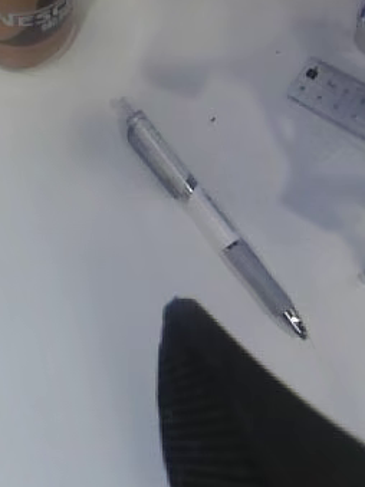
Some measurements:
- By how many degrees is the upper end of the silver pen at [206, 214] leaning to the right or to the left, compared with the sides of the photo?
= 39° left
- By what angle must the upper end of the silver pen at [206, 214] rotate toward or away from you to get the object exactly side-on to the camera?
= turn it 2° toward me
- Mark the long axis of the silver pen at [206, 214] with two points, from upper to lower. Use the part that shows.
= [116, 101] and [305, 338]
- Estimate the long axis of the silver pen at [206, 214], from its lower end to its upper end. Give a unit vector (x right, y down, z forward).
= [-0.61, -0.80, 0.02]
